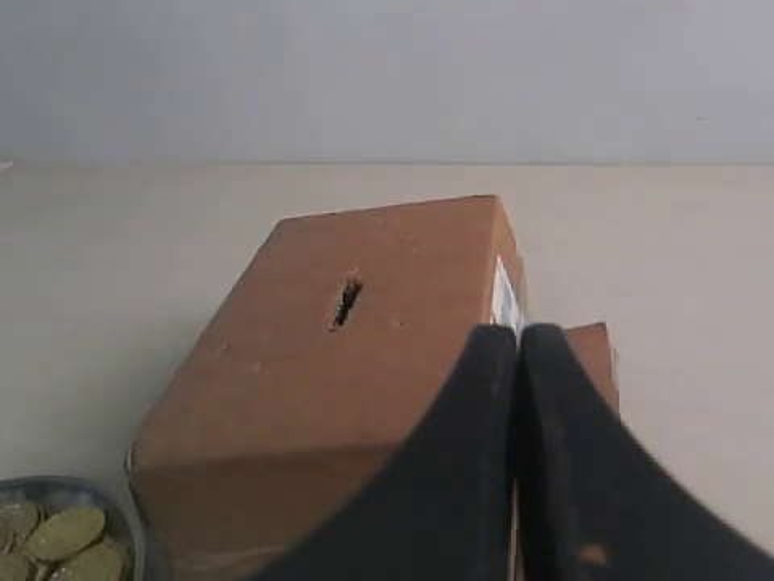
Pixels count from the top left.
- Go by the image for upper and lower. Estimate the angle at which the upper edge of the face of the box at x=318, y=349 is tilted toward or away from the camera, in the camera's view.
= 57 deg away
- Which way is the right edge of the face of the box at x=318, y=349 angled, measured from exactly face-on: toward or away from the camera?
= toward
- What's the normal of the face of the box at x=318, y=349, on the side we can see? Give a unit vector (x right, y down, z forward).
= (-0.18, -0.85, -0.49)
